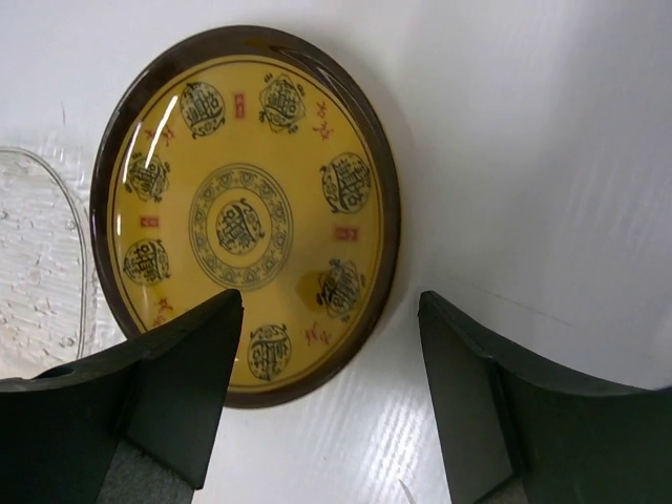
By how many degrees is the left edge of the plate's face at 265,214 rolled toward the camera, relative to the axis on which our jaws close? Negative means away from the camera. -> -23
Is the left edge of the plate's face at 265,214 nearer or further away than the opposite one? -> Further away.
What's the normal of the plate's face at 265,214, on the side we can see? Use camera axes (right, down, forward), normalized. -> x=-0.42, y=0.07, z=-0.90
